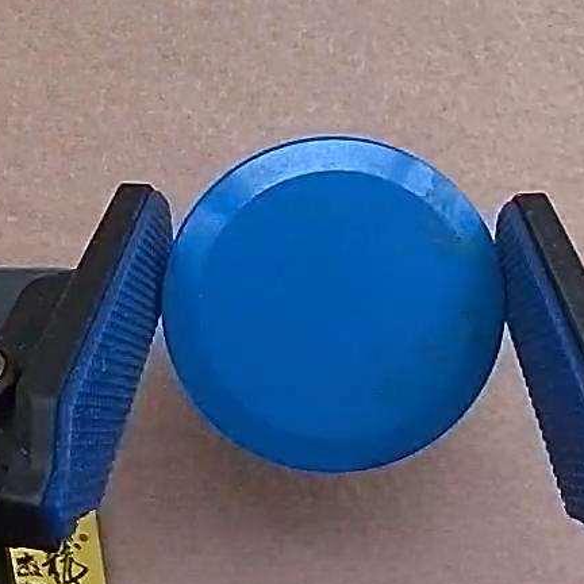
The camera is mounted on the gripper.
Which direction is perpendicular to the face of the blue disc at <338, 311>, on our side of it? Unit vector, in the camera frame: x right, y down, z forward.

(0.04, 0.09, -1.00)

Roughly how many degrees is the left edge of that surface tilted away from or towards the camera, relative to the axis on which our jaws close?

4° towards.

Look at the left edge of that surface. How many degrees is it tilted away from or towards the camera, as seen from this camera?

6° towards.

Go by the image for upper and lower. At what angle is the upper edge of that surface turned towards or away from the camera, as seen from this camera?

6° towards.

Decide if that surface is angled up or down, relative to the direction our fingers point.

Up.

